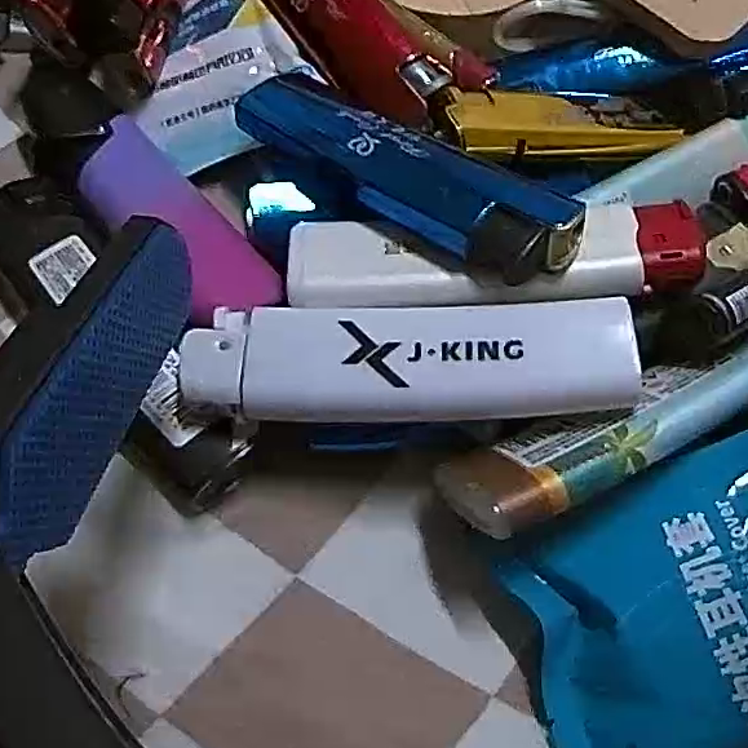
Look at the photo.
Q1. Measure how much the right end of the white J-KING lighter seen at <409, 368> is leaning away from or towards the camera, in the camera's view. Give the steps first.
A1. Ends: right <641, 352>; left <177, 362>
Axis, left to right (right, down, forward): (1.00, -0.03, -0.09)
Result: 3° towards the camera

